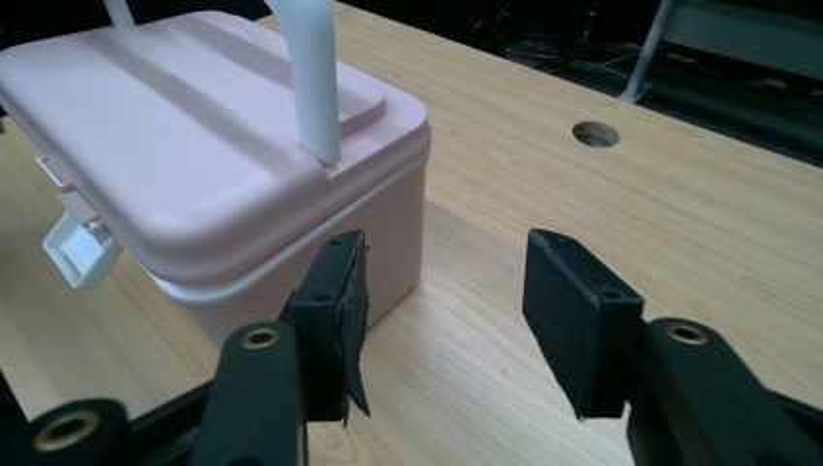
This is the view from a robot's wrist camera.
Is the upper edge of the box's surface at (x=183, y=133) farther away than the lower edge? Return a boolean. true
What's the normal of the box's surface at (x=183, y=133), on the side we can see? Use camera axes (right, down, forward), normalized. x=0.01, y=-0.66, z=-0.75
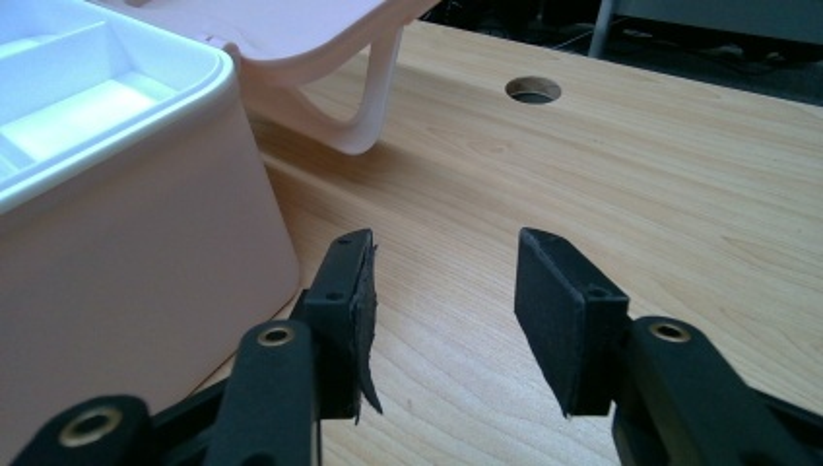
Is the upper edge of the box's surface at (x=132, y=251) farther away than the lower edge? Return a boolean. false
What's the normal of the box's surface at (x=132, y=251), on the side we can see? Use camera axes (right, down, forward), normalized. x=0.81, y=0.43, z=-0.39
